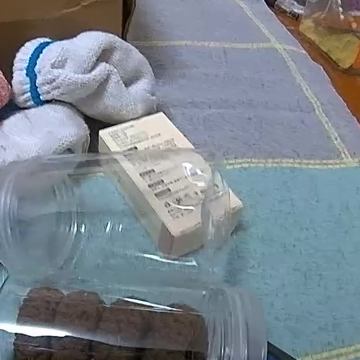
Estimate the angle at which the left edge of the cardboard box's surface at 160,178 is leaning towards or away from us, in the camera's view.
7° towards
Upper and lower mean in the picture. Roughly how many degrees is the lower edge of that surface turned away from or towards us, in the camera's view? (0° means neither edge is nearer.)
42° towards
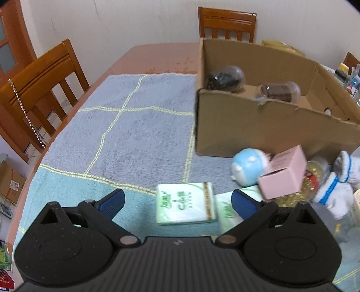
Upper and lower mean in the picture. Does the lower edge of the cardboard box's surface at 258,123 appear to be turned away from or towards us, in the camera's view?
Away
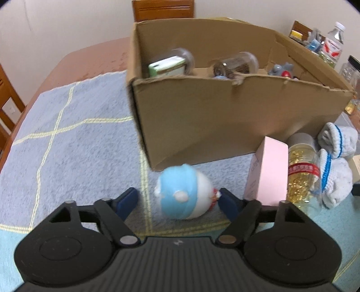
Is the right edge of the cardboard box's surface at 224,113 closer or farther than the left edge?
Farther
